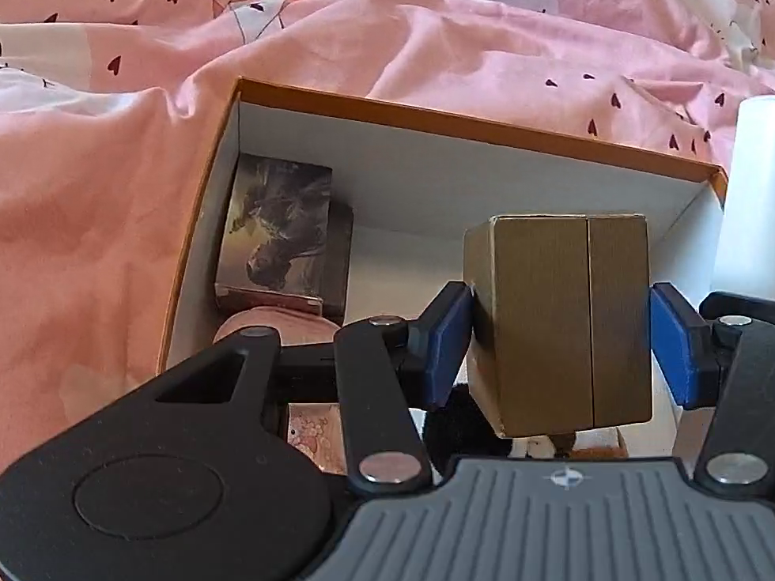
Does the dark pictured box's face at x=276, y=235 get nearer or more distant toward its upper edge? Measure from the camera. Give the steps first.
Normal (right, down, forward): (0.18, -0.46, -0.87)
Result: More distant
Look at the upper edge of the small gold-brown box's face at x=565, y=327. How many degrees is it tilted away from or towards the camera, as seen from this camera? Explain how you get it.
Normal (right, down, forward): (-0.07, 0.03, -1.00)
Result: 5° towards the camera
